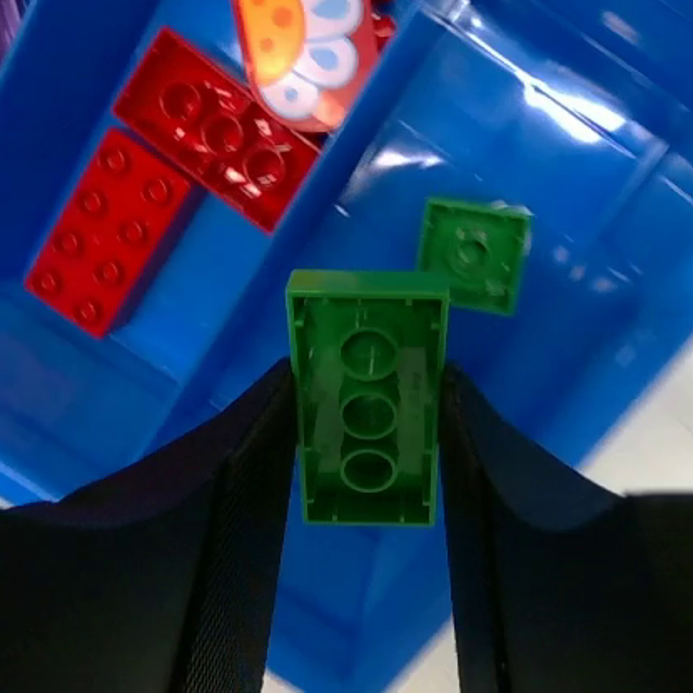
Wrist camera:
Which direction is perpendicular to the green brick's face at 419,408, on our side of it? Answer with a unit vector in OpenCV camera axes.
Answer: [-0.07, 0.45, -0.89]
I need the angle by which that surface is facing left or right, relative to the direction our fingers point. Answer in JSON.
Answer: {"direction": "none", "degrees": 0}
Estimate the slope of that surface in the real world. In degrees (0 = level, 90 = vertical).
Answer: 10 deg
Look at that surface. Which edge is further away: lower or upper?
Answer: The lower edge
